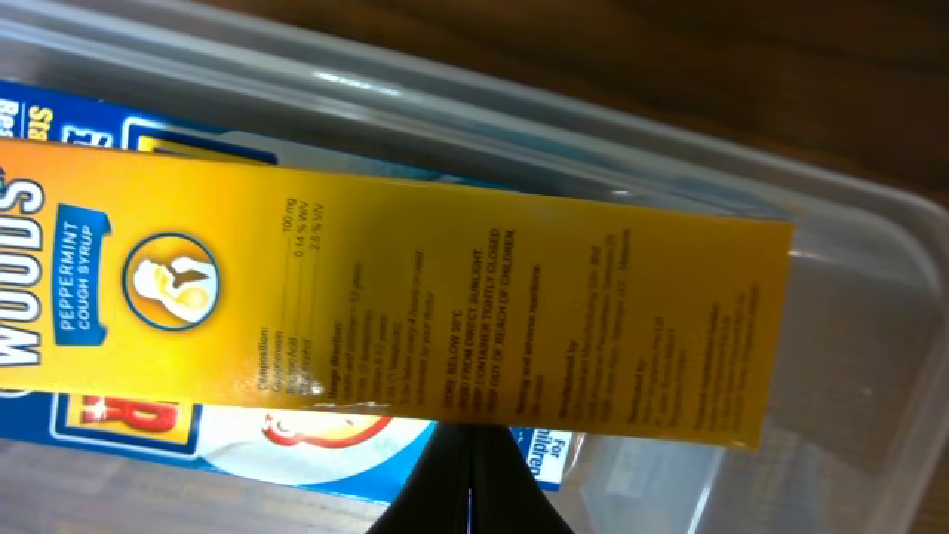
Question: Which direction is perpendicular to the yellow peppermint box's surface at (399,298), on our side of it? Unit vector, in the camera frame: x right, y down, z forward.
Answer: x=0.06, y=0.11, z=-0.99

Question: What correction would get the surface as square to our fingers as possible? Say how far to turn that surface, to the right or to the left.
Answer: Turn it 4 deg left

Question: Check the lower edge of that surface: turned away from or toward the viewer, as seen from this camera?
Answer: Away

